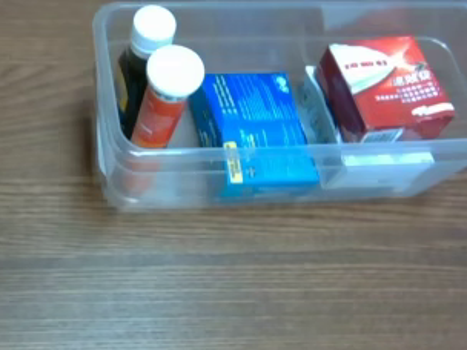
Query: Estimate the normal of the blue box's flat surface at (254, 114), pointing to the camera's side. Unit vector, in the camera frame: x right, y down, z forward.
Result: [0.35, -0.59, -0.73]
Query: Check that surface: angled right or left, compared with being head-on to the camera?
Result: right
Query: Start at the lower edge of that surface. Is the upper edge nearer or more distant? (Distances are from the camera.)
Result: more distant
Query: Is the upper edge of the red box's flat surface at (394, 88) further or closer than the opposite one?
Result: further
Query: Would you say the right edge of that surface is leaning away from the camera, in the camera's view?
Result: yep
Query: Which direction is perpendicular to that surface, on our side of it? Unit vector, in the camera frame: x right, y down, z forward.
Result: [0.27, -0.51, -0.82]
